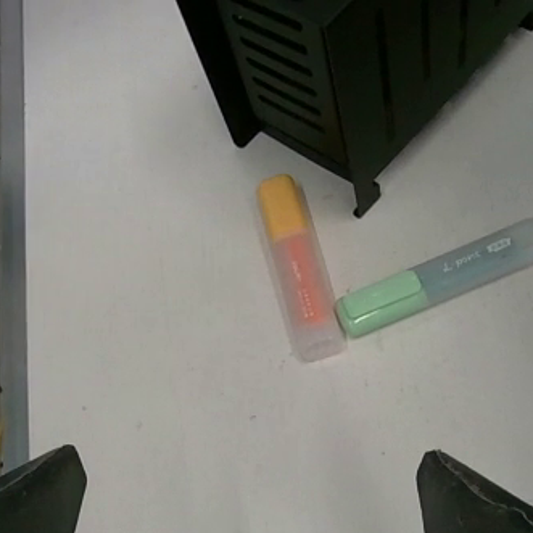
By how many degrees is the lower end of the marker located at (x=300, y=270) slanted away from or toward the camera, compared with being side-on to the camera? 30° toward
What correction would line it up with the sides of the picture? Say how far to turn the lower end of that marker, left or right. Turn it 15° left
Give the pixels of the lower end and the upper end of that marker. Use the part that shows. (x=324, y=358) and (x=275, y=177)
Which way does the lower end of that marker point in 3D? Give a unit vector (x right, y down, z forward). x=0.21, y=0.84, z=-0.50
